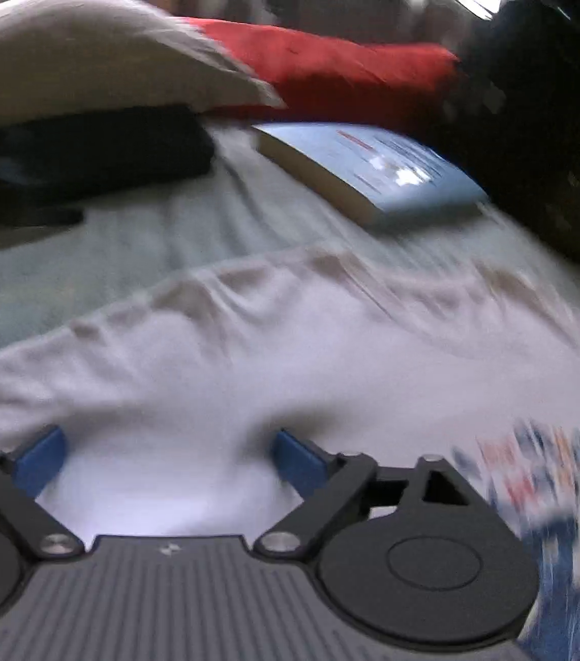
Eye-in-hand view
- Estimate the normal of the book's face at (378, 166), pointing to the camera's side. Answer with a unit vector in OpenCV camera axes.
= [0.24, -0.62, -0.75]
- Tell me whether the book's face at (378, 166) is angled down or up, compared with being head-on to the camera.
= up
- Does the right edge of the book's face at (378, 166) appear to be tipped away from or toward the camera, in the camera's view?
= away from the camera
